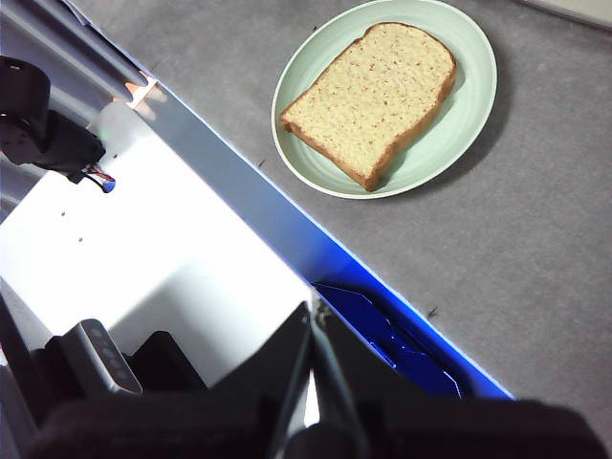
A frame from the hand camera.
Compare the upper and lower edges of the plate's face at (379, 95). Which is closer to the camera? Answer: lower
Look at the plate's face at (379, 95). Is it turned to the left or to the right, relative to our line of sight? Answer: left
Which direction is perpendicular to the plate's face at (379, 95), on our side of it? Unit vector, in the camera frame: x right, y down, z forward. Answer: x=-0.30, y=-0.29, z=-0.91
